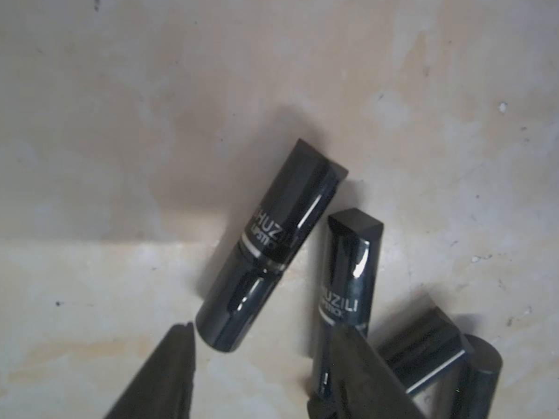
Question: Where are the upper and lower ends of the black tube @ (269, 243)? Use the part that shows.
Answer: (324, 154) and (209, 344)

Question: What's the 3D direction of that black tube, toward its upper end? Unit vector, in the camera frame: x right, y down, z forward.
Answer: x=0.53, y=-0.81, z=-0.27

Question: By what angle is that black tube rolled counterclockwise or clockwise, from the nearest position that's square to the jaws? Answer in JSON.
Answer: {"direction": "clockwise", "degrees": 32}

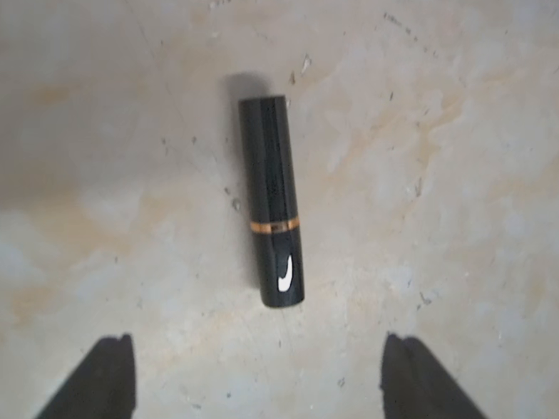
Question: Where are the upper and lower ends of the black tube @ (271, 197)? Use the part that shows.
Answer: (260, 97) and (282, 307)

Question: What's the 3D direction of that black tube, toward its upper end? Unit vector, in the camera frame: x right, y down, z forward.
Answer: x=-0.10, y=-0.97, z=-0.20

